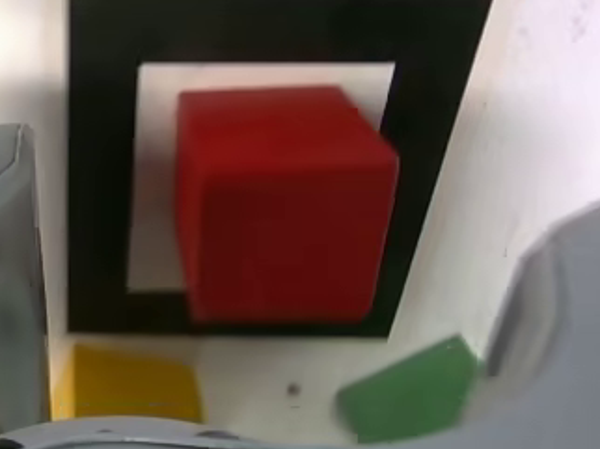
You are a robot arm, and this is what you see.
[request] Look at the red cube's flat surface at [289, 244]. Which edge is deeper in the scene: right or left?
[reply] The right edge
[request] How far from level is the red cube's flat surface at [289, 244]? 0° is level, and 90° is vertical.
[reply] 1 deg
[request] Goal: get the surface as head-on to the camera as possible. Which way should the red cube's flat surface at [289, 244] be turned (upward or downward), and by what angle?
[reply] Turn it 35 deg upward
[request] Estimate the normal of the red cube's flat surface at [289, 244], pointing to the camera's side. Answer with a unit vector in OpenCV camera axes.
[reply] (0.23, 0.53, -0.81)
